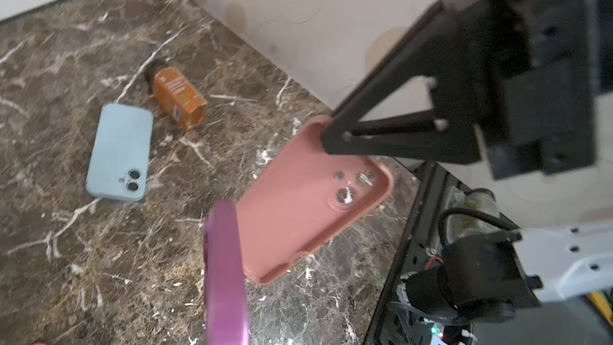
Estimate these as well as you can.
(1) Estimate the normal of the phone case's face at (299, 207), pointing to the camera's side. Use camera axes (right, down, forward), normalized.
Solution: x=-0.04, y=0.41, z=-0.91
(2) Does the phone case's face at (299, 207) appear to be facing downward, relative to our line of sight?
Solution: Yep
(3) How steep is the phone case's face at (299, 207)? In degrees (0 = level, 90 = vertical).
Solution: 68 deg
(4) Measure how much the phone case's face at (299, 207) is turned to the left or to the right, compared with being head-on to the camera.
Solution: Left by 4 deg
